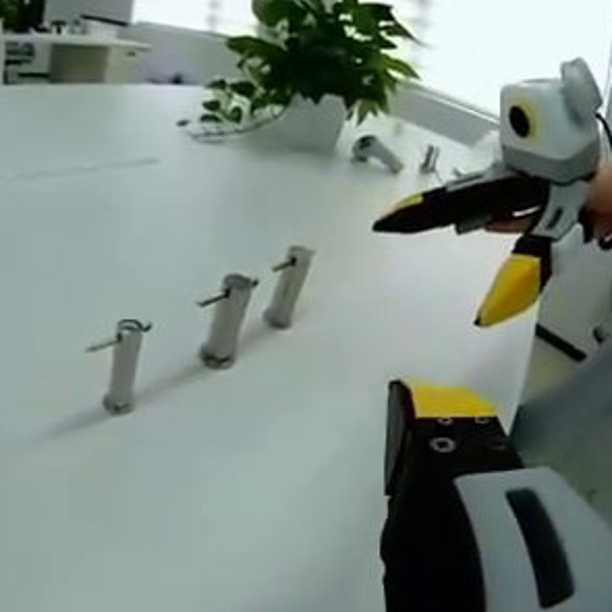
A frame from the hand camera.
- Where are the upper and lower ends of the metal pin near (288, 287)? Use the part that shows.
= (301, 246) and (274, 327)
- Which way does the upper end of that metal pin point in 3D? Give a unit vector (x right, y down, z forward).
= (0.30, -0.85, -0.42)
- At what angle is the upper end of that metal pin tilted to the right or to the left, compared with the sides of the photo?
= right by 18 degrees
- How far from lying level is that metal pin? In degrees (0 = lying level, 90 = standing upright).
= 83 degrees
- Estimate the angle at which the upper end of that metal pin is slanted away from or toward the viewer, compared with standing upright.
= away by 6 degrees
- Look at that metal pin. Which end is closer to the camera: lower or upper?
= upper
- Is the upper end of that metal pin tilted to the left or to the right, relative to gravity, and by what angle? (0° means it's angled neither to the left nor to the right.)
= left by 1 degree
